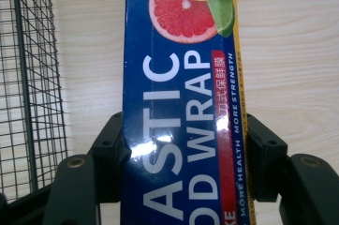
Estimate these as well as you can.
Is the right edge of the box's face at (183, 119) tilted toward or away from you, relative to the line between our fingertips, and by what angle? toward by 3°
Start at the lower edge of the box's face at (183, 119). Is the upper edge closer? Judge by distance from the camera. no
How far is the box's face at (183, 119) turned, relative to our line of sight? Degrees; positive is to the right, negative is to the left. 3
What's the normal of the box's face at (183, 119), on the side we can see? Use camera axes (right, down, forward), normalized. x=-0.01, y=-0.20, z=-0.98
